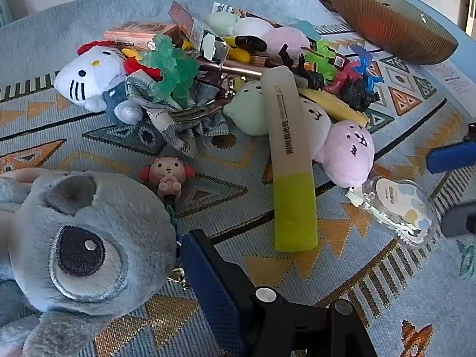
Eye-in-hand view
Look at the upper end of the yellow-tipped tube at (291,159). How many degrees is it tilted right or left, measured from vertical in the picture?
left by 6°
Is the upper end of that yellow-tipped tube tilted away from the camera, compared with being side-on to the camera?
yes
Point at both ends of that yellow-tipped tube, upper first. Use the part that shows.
(275,67) and (294,253)
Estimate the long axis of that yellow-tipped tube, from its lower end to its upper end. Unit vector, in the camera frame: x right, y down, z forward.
x=-0.02, y=-0.93, z=0.38
